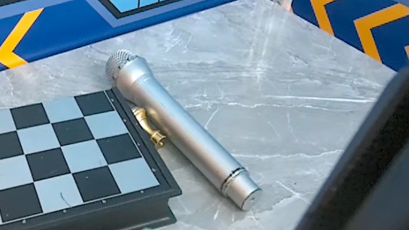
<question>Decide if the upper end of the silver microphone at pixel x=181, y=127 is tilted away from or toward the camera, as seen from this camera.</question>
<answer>away</answer>
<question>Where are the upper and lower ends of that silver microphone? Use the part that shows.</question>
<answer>x=112, y=55 and x=254, y=203</answer>
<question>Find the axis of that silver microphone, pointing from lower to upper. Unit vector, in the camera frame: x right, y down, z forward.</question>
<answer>[-0.64, -0.60, 0.48]</answer>
